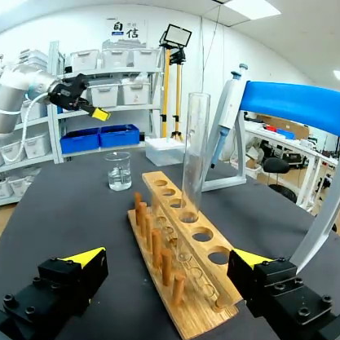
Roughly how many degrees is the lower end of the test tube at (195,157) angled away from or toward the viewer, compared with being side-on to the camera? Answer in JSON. {"direction": "away", "degrees": 22}
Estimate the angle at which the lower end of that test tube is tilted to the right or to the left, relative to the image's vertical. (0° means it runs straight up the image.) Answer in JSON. {"direction": "left", "degrees": 5}
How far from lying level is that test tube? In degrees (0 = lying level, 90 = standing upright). 88°
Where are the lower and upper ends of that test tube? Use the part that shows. (188,222) and (200,93)
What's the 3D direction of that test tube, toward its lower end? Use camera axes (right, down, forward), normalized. (-0.03, 0.91, 0.41)
